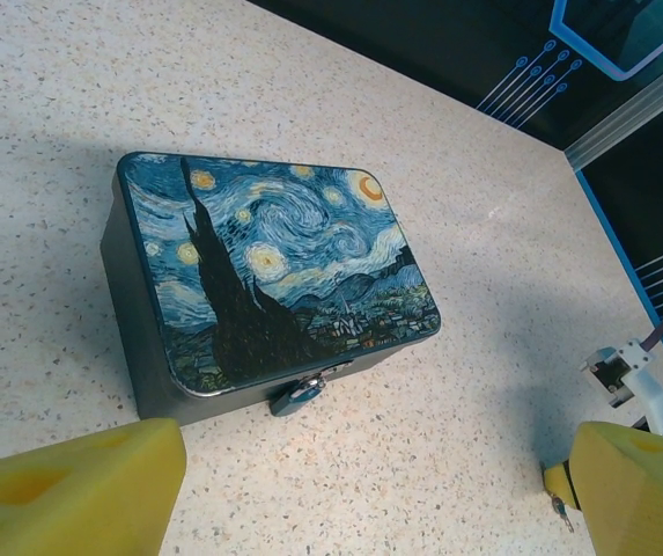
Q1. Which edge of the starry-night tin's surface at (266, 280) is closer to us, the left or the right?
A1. the left edge

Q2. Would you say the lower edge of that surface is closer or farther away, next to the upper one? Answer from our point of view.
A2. closer

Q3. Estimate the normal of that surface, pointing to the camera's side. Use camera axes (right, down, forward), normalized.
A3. x=0.50, y=-0.46, z=-0.73

